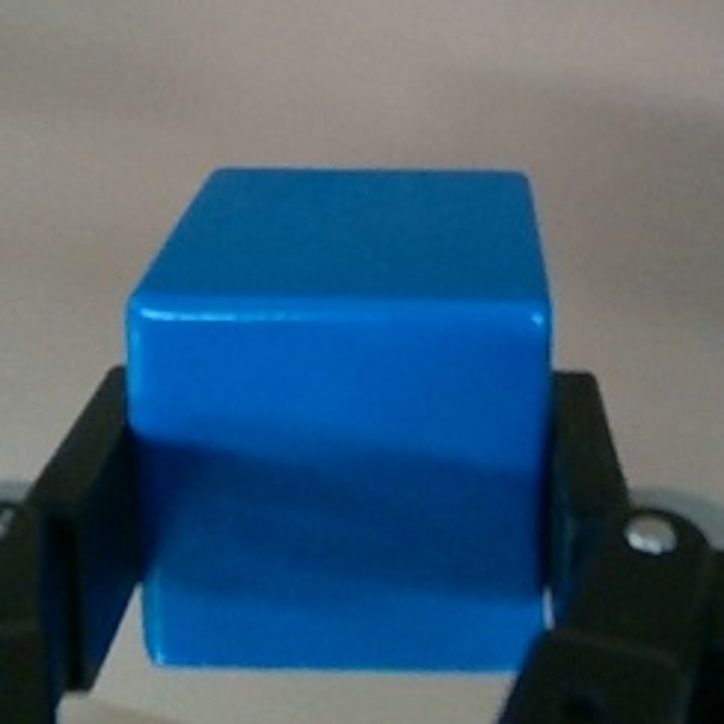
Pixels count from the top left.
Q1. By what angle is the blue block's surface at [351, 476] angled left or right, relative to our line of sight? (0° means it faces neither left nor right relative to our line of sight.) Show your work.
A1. Normal (right, down, forward): (-0.10, 0.40, -0.91)
Result: 7° left

